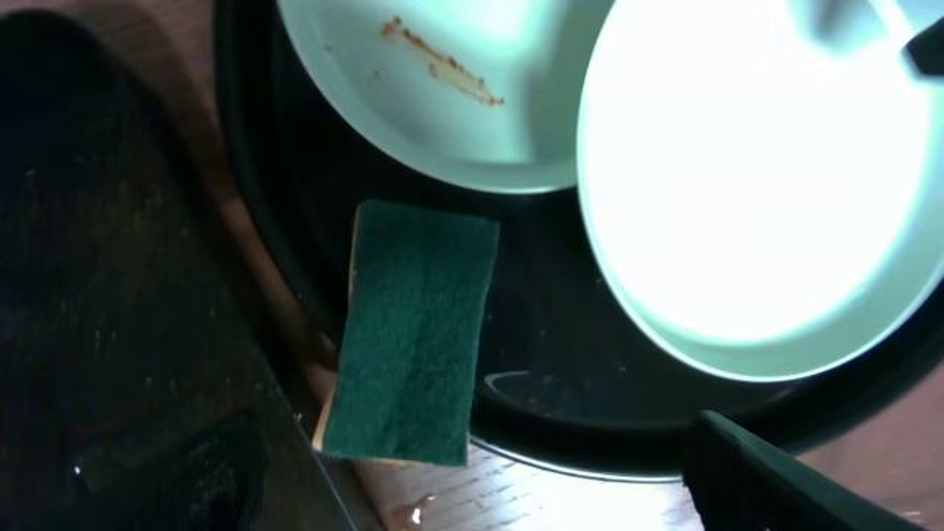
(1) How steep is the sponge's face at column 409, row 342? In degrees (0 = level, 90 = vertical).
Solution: 13 degrees
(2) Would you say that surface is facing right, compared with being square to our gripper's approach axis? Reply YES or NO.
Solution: YES
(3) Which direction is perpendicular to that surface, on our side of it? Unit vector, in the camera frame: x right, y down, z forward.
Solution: x=0.14, y=-0.17, z=-0.98
